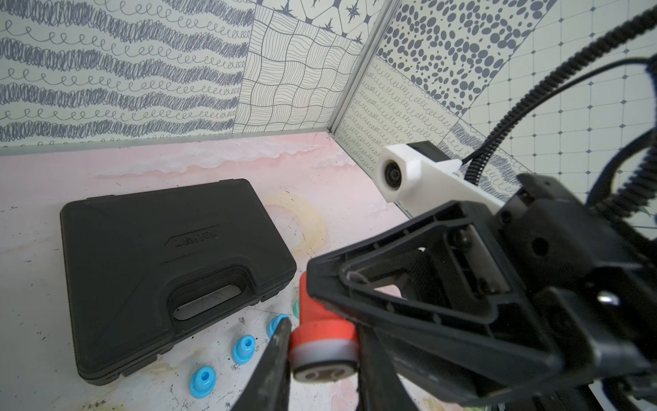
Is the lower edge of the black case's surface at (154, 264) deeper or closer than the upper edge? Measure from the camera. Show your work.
Normal (right, down, forward): (0.42, -0.65, -0.63)
Result: Closer.
